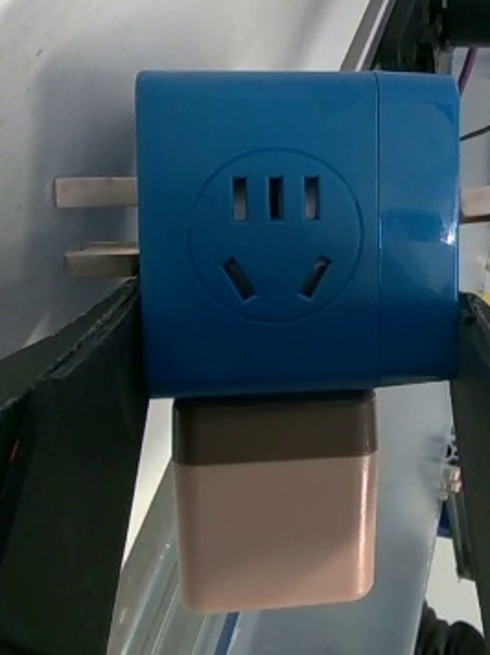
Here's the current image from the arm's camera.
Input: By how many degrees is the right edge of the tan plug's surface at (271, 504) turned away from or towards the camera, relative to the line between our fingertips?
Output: 8 degrees away from the camera
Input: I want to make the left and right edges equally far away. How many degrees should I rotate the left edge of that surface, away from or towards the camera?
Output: turn it 3 degrees away from the camera
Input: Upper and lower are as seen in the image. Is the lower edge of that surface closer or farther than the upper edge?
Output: farther
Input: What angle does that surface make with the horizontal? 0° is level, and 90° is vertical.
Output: 64 degrees
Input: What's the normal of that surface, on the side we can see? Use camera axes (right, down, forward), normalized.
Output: (0.00, 0.23, -0.97)
